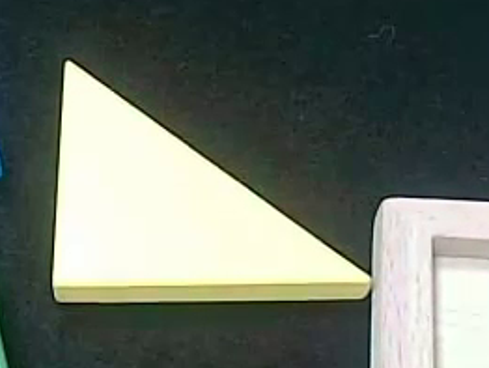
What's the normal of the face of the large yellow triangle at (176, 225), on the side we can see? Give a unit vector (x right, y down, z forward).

x=0.09, y=-0.62, z=-0.78

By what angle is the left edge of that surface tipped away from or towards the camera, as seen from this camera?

2 deg towards

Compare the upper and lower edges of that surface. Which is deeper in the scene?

upper

